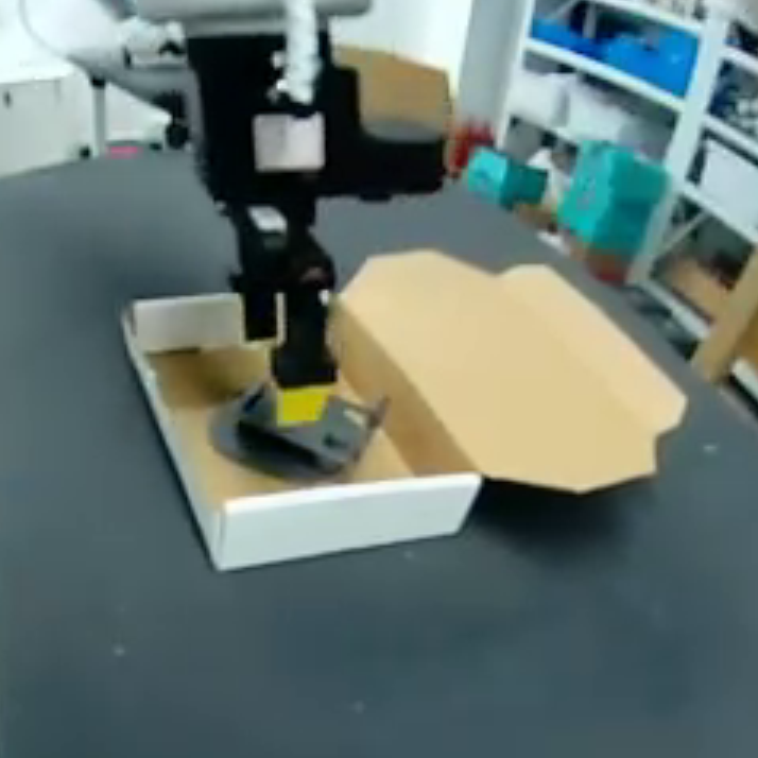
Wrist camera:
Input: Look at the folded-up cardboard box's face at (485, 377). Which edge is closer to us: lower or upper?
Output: The lower edge.
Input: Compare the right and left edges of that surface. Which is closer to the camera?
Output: The left edge.
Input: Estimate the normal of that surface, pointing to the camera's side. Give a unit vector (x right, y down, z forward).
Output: [0.10, -0.80, -0.59]
